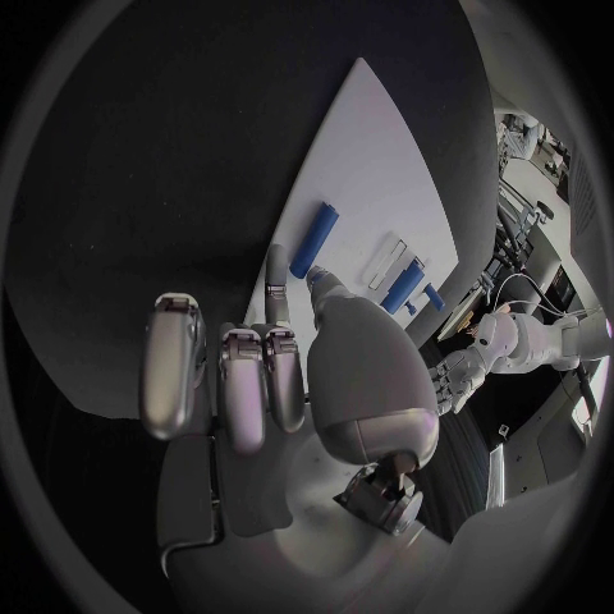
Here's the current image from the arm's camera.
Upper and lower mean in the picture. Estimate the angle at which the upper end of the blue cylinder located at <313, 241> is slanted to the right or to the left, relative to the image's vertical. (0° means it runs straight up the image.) To the right by 27°.
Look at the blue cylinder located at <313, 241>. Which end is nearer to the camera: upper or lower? The upper end.
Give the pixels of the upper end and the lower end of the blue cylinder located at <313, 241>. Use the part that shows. <331, 206> and <295, 276>
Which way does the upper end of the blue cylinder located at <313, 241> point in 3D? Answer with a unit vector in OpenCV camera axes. (0.50, -0.70, -0.51)
